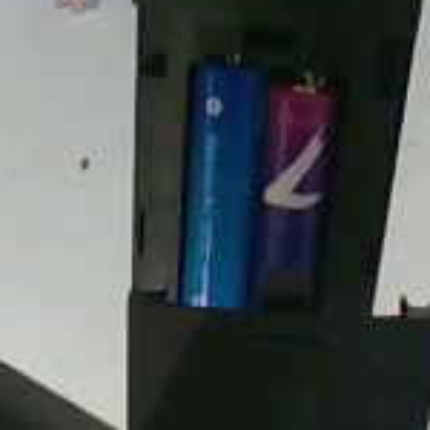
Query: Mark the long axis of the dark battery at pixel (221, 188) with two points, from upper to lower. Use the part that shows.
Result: (230, 65) and (212, 307)
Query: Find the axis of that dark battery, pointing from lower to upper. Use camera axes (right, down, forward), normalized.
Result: x=0.08, y=-0.99, z=-0.15
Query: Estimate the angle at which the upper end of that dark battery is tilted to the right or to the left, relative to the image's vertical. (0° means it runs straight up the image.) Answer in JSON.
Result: {"direction": "right", "degrees": 4}
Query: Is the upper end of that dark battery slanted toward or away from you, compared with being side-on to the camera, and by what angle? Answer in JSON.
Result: {"direction": "toward", "degrees": 7}
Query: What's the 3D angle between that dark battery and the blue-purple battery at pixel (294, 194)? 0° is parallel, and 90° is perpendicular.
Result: 1 deg
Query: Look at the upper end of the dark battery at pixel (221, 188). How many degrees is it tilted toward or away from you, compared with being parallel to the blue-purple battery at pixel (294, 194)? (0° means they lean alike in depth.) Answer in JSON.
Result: {"direction": "away", "degrees": 1}
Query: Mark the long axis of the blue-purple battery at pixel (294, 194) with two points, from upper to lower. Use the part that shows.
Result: (303, 81) and (285, 305)
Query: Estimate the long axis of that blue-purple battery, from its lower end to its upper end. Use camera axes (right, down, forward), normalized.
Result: x=0.07, y=-0.98, z=-0.16
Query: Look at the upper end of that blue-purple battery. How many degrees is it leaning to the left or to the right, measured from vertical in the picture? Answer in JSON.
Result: {"direction": "right", "degrees": 5}
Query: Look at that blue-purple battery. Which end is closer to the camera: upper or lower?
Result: upper
